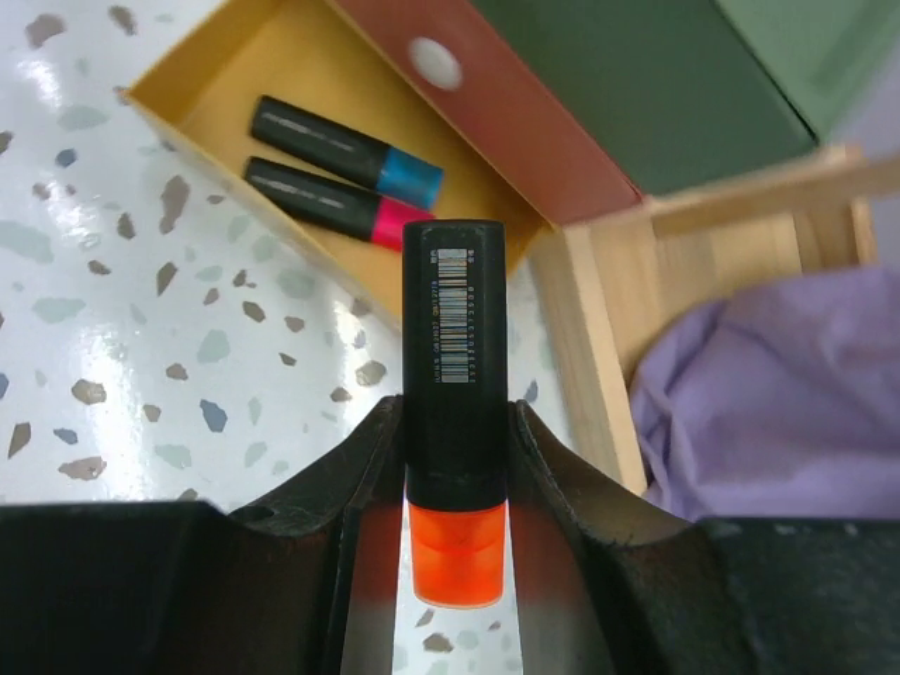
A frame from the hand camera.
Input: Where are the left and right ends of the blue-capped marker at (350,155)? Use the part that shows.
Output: (254,115) and (438,192)
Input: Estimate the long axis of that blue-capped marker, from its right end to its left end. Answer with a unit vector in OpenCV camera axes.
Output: x=-0.92, y=-0.32, z=-0.24
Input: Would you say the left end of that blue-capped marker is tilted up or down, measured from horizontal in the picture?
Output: up
